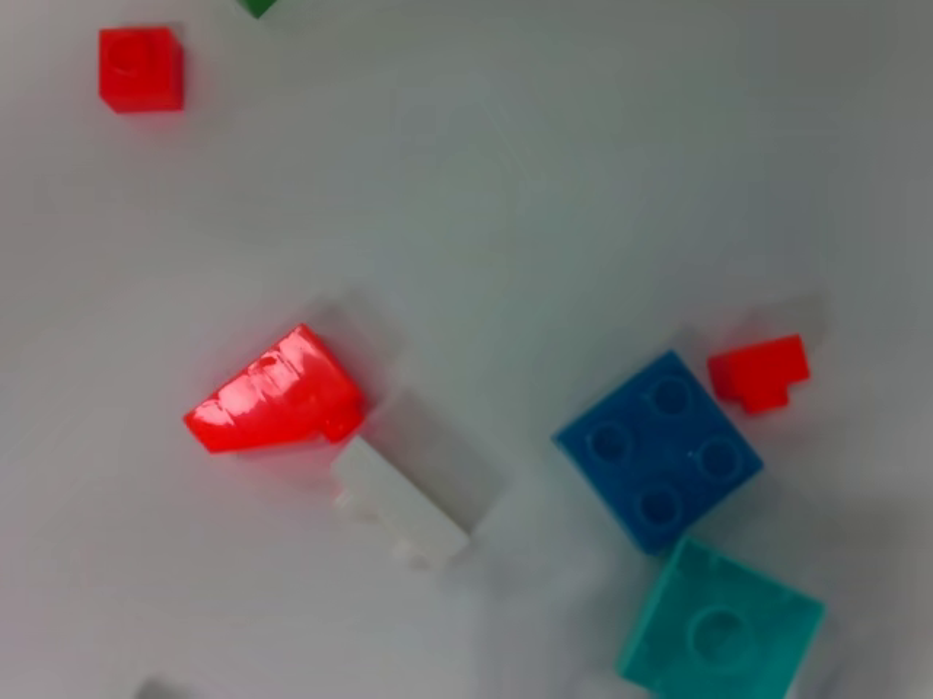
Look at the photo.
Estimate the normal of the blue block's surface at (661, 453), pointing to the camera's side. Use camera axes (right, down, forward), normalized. x=0.01, y=-0.13, z=-0.99
